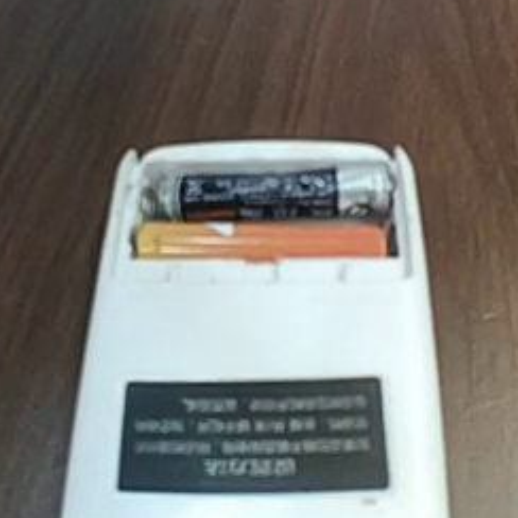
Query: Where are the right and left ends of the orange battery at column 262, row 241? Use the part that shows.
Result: column 387, row 241 and column 136, row 241
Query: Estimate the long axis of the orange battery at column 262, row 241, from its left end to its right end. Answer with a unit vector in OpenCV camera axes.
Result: x=1.00, y=0.00, z=-0.06
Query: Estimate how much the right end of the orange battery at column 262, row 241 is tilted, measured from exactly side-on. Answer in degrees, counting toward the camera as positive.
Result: 3
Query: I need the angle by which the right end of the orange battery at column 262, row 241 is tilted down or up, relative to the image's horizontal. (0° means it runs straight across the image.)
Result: 0°.
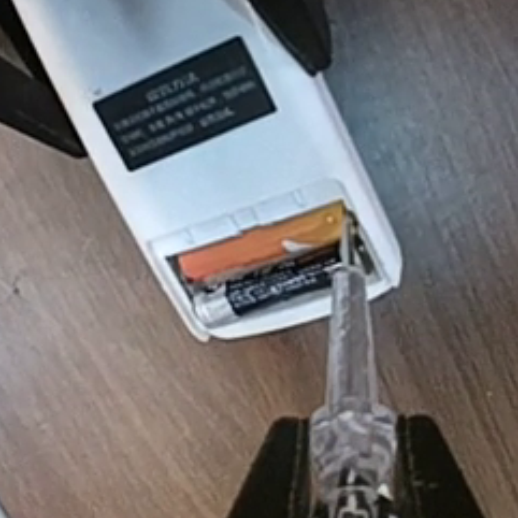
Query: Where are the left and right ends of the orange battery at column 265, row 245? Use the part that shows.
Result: column 180, row 270 and column 349, row 218
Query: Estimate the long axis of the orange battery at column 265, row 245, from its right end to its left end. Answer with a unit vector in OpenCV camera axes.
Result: x=-0.90, y=0.27, z=0.35
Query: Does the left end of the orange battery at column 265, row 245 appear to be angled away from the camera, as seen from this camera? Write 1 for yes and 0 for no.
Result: 1
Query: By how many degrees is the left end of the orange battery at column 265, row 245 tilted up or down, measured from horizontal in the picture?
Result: 17° down.
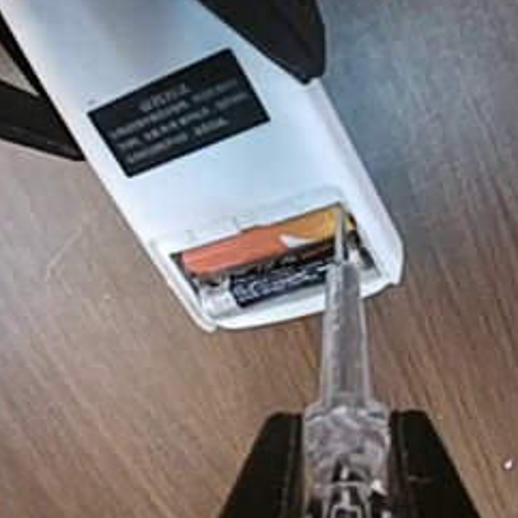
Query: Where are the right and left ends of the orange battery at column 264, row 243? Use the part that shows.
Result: column 348, row 216 and column 180, row 269
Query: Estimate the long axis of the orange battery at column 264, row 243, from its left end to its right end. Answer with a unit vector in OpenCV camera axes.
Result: x=0.85, y=-0.26, z=-0.46
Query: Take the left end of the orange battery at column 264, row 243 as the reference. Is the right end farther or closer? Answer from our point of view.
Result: Closer.
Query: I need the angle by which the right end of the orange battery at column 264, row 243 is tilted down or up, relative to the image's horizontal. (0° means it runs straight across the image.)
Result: 17° up.
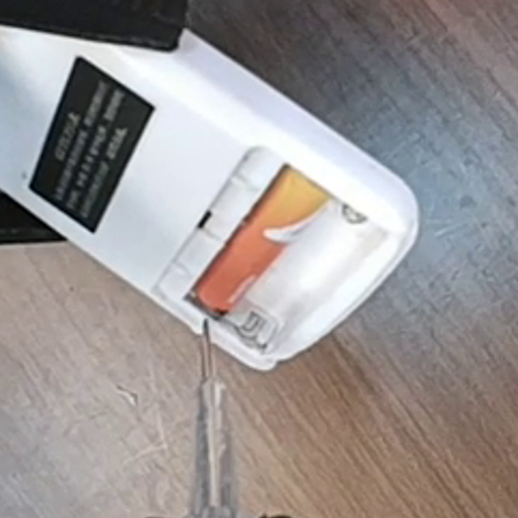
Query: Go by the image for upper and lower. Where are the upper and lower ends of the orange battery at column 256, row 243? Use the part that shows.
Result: column 308, row 179 and column 204, row 307
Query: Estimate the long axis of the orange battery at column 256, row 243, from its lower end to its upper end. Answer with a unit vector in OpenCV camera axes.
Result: x=0.48, y=-0.57, z=-0.67
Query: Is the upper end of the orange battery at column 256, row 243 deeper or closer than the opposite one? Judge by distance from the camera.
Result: Closer.
